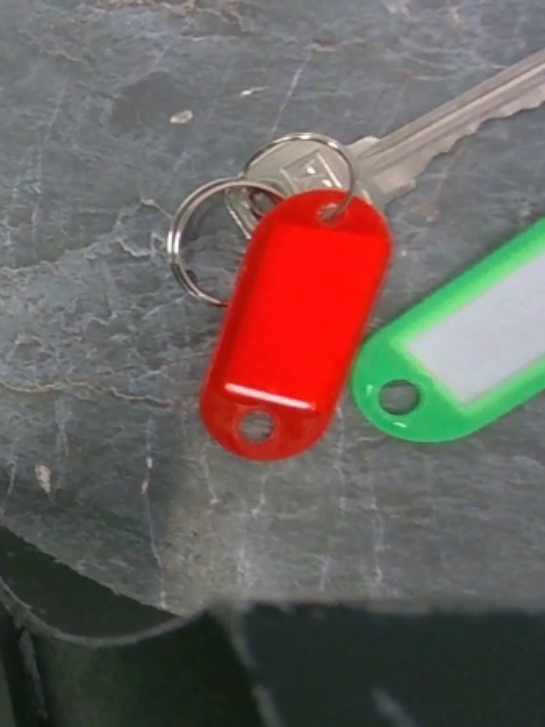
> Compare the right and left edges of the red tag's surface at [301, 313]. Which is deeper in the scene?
The right edge
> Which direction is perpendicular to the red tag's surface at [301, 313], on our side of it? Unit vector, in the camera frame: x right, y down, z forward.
x=0.21, y=0.04, z=-0.98
